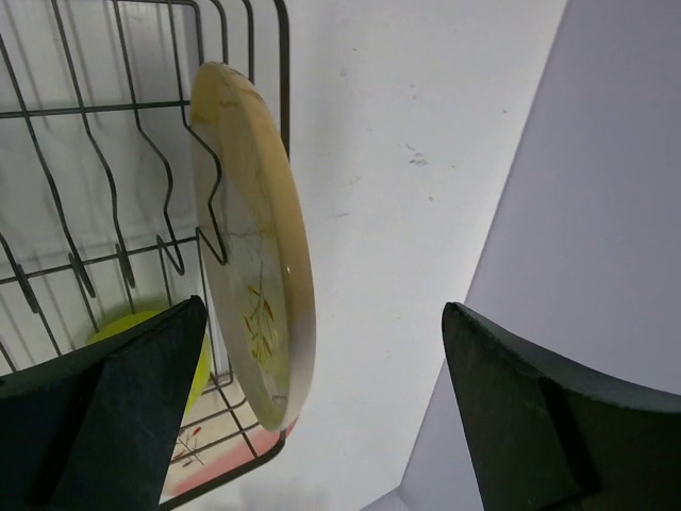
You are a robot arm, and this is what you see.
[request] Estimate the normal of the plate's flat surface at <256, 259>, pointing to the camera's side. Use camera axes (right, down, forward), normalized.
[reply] x=-0.88, y=0.17, z=-0.43
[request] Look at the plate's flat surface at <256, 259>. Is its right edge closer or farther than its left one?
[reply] closer
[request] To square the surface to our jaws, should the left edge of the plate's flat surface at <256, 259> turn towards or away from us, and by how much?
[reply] turn it towards us by 62 degrees
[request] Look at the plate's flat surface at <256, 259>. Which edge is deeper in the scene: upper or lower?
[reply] the lower edge
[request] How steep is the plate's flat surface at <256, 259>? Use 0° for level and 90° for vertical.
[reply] 86 degrees
